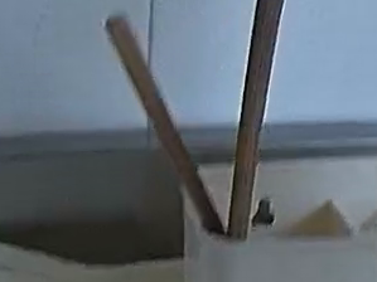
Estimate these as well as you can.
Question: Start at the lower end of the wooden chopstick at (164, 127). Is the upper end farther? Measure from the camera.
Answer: No

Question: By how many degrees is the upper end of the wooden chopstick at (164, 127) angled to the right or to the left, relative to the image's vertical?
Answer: 26 degrees to the left

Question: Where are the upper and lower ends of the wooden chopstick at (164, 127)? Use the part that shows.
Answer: (112, 16) and (218, 236)

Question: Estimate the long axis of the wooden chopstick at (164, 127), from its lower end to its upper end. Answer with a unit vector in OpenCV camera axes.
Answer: (-0.35, -0.73, -0.58)

